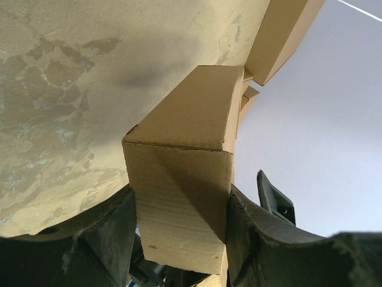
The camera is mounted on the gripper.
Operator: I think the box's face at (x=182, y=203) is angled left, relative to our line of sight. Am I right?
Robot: yes
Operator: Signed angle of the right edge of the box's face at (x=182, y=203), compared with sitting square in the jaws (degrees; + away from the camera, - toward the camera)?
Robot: -13
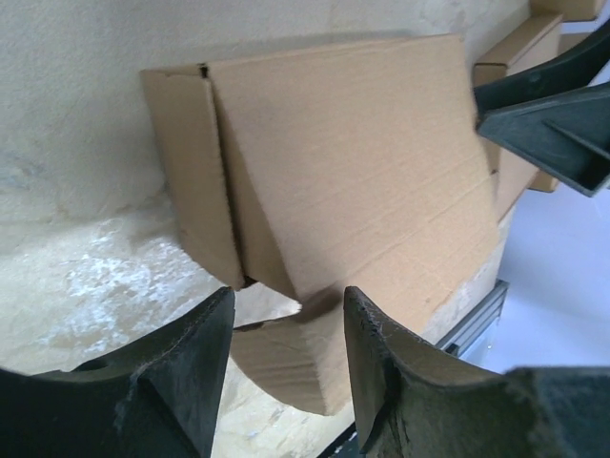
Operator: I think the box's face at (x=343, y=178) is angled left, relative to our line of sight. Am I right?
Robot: no
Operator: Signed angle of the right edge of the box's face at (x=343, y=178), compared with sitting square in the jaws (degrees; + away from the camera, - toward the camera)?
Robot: 39
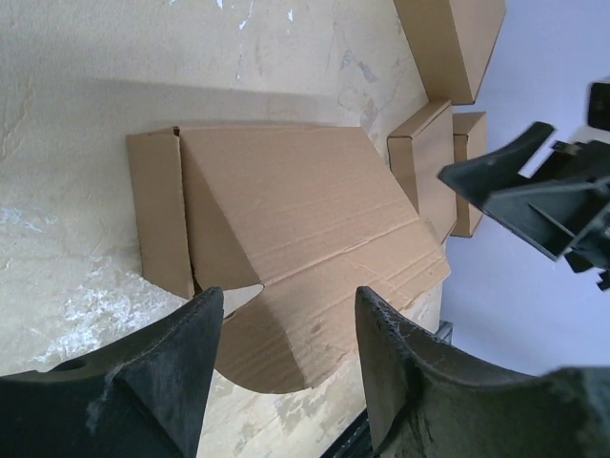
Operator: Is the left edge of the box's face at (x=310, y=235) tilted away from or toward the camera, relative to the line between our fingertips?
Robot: toward
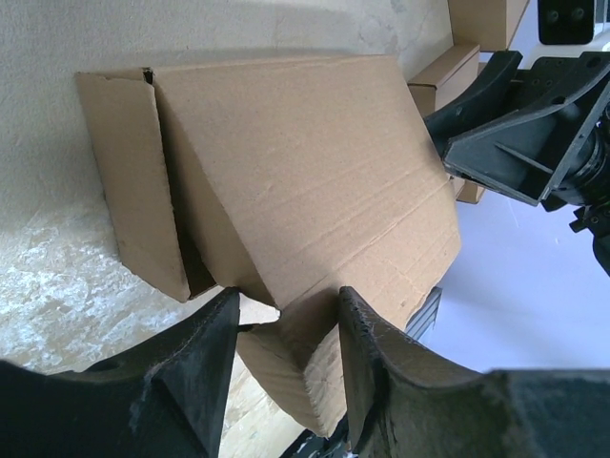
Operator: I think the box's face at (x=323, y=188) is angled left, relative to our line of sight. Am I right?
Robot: no
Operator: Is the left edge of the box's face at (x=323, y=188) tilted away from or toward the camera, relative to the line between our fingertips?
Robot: toward
